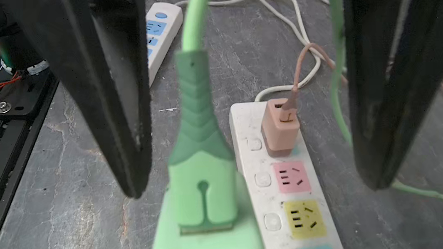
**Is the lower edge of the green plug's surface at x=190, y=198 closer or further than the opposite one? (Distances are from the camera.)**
further

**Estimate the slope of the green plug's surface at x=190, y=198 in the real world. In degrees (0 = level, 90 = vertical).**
52 deg

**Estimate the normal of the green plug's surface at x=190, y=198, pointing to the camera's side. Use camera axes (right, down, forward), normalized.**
x=0.06, y=0.23, z=-0.97

